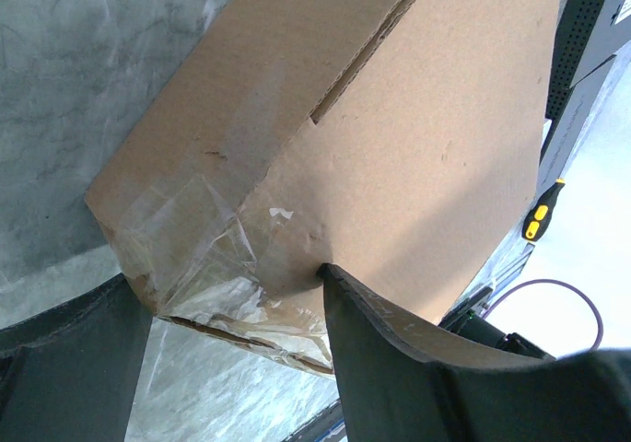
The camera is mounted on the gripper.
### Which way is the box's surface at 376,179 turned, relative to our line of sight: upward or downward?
down

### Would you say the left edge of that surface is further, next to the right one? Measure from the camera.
no

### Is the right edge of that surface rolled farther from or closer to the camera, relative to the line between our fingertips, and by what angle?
farther by 38°

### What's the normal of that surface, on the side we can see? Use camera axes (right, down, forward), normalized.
x=0.70, y=0.48, z=-0.53

